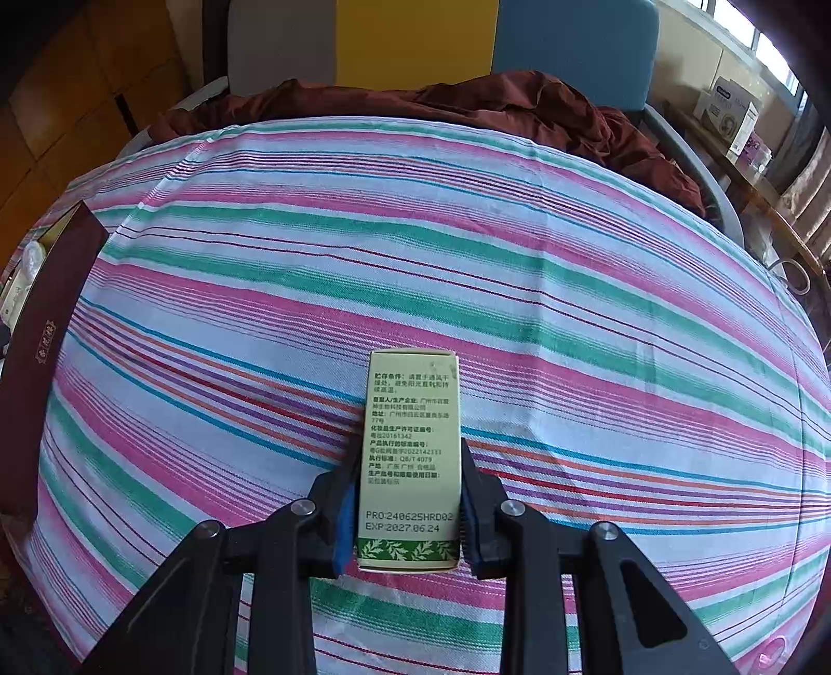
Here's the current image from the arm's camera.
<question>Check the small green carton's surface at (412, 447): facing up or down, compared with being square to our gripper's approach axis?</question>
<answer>Up</answer>
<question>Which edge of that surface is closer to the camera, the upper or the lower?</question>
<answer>The lower edge</answer>
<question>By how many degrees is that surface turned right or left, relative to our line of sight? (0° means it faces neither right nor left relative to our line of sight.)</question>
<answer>Right by 1°</answer>
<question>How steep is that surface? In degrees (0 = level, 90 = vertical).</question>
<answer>1°</answer>
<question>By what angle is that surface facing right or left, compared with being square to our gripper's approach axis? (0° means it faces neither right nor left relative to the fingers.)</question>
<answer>0°</answer>
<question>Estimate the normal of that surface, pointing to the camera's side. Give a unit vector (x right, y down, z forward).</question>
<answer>x=0.02, y=-0.48, z=-0.88</answer>
